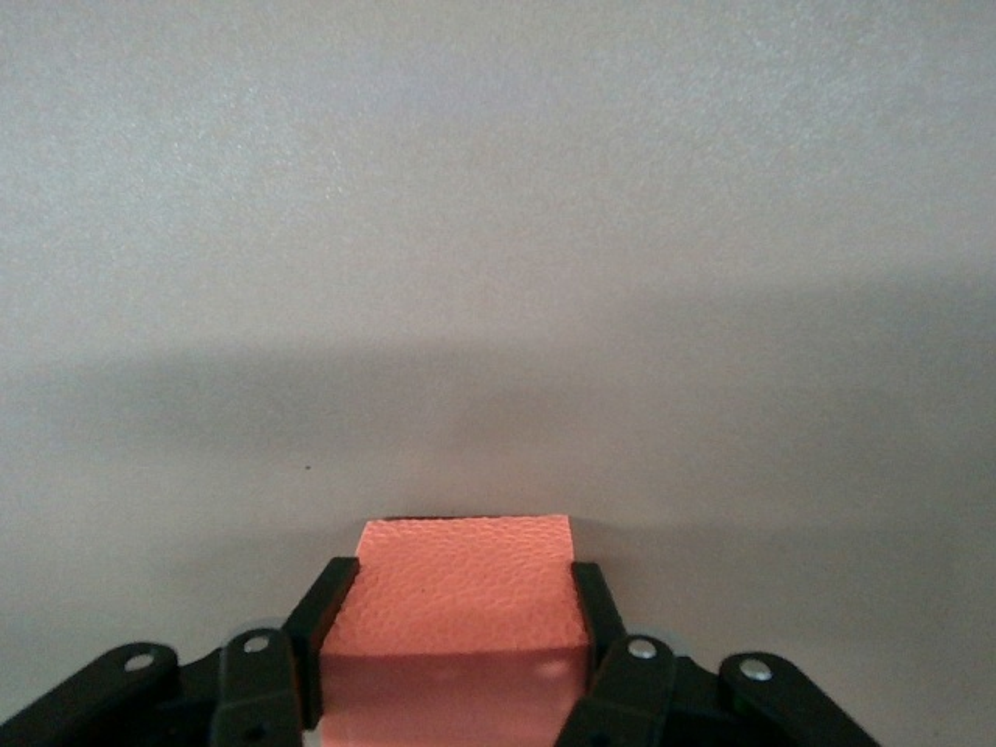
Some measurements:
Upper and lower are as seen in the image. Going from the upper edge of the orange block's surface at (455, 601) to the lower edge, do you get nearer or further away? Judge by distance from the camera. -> Nearer
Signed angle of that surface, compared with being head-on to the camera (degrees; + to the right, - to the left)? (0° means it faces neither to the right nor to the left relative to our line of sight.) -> -4
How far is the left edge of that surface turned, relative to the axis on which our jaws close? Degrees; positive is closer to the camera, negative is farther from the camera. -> 1
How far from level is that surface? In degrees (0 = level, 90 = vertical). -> 85 degrees
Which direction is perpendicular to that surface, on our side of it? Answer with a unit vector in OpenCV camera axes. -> x=-0.01, y=-0.95, z=-0.30
